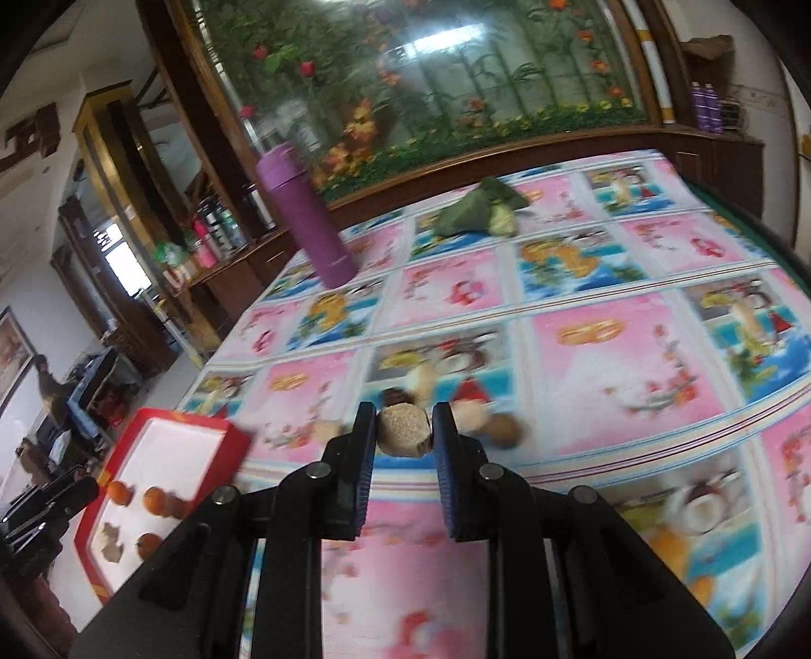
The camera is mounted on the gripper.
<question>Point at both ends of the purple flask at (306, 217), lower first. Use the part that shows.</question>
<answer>(345, 283) and (269, 151)</answer>
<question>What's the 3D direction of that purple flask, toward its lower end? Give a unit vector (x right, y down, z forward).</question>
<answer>x=0.38, y=0.72, z=0.59</answer>
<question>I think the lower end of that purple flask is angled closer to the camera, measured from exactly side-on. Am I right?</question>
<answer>no</answer>
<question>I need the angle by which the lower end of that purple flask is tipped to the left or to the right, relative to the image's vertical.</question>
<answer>30 degrees right</answer>
